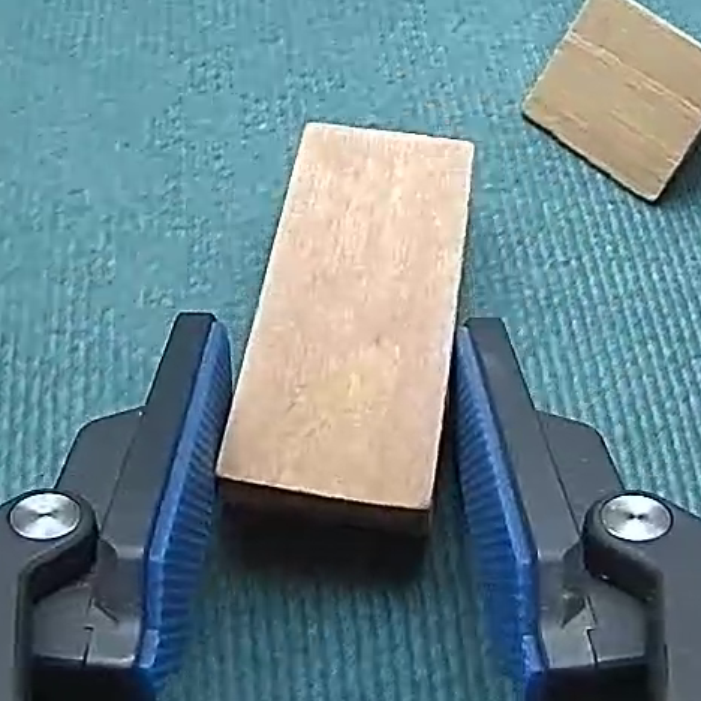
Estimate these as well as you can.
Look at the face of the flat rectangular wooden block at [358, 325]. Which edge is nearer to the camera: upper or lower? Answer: The lower edge
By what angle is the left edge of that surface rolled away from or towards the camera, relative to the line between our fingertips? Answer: 3° away from the camera
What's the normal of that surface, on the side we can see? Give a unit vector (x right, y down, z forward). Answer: x=-0.03, y=-0.44, z=-0.90
